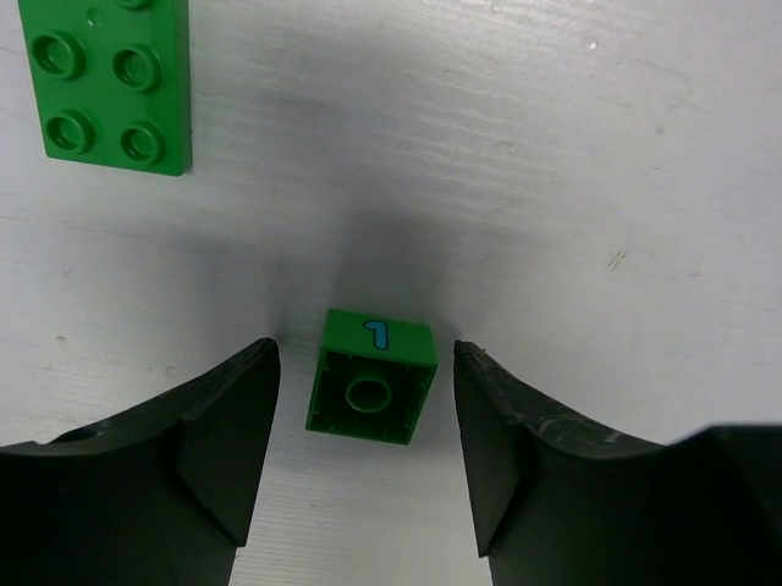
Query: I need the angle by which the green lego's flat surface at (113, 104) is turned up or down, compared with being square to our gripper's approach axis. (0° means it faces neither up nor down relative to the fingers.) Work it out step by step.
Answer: Normal (right, down, forward): [0.11, 0.52, -0.85]
Fingers: [0.00, -0.77, 0.64]
Result: up by 19°
